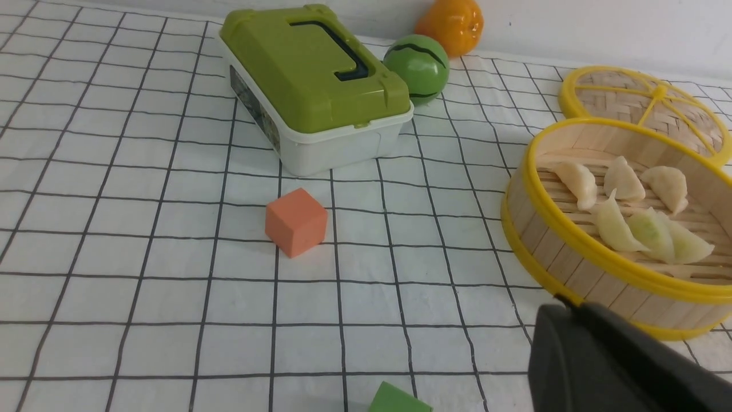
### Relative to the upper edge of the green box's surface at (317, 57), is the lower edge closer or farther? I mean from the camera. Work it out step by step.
Normal (right, down, forward): x=0.21, y=-0.67, z=-0.71
Result: closer

